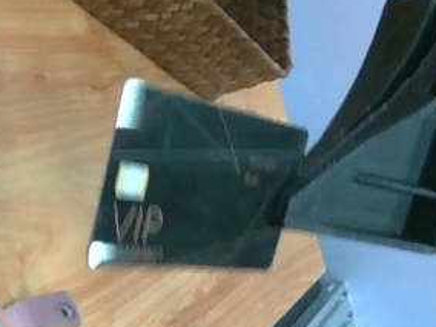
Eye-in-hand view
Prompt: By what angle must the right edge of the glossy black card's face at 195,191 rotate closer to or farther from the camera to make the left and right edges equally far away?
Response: Turn it 43° closer to the camera.

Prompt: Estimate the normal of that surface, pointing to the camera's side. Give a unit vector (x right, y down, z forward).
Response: x=0.70, y=0.17, z=-0.70

